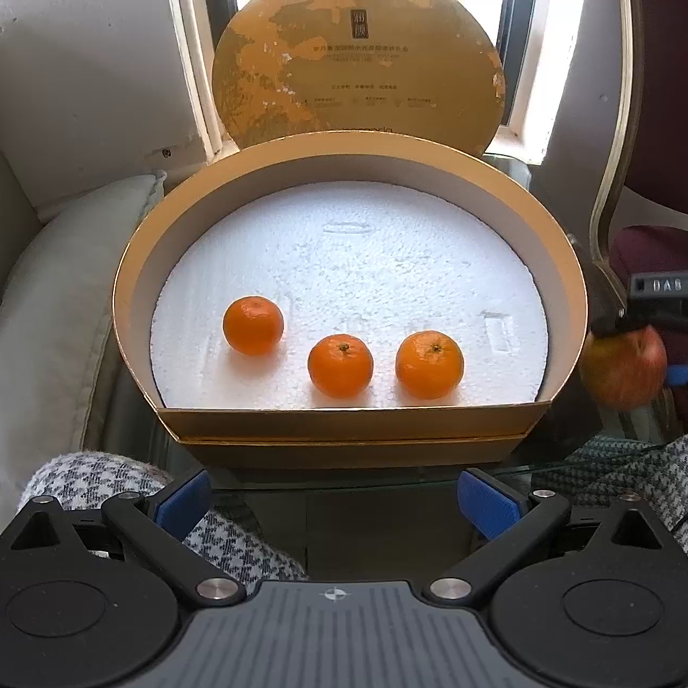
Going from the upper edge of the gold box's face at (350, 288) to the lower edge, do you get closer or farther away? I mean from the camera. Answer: closer
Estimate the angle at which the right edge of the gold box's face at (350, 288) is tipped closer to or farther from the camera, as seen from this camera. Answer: 0°
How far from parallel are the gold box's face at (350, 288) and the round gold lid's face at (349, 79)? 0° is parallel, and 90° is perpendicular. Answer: 52°
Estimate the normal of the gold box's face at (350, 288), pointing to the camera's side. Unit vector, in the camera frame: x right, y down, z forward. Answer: x=-0.01, y=-0.57, z=-0.82
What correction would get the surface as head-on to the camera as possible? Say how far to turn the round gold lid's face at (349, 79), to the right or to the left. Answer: turn it left by 4°
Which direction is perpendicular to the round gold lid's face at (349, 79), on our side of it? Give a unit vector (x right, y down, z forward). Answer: x=0.05, y=0.29, z=-0.96
